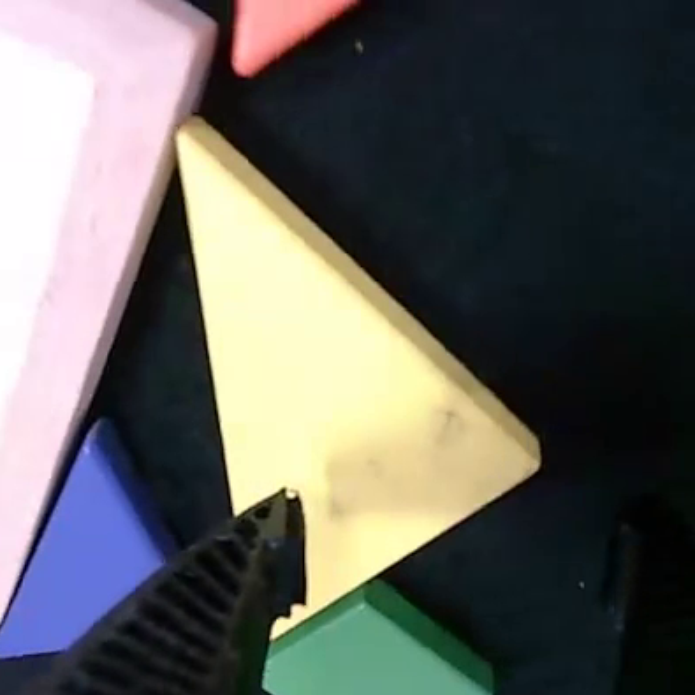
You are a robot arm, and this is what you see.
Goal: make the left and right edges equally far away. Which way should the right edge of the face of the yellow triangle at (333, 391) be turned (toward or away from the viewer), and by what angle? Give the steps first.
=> Normal (right, down, forward): [-0.17, 0.50, -0.85]
Result: Turn it away from the viewer by 13 degrees.
